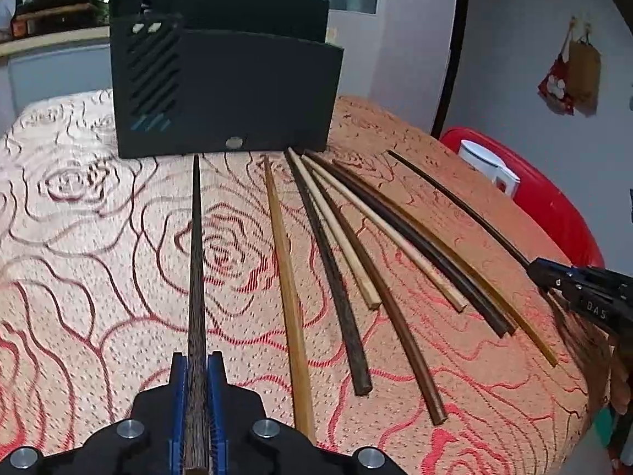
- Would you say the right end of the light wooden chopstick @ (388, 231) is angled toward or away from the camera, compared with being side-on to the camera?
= Toward.
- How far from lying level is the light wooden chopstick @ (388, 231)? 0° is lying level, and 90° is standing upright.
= 1°.
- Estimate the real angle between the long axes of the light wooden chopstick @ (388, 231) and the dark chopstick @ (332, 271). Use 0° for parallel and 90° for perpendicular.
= 23°.
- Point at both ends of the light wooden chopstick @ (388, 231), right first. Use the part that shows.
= (464, 309) and (304, 161)
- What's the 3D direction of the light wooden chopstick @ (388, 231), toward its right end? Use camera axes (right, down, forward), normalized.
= [0.57, 0.58, -0.58]
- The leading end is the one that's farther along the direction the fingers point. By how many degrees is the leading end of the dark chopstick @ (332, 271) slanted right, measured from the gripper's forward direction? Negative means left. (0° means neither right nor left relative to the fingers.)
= 5
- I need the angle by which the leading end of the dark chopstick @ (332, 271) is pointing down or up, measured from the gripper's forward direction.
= 30° up.
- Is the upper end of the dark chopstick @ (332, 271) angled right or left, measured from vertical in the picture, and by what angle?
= 18° left.
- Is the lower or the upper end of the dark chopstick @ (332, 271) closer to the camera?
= Lower.
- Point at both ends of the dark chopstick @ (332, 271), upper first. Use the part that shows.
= (286, 150) and (365, 395)
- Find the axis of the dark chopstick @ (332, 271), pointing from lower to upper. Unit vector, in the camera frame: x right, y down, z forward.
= [-0.21, -0.61, 0.77]
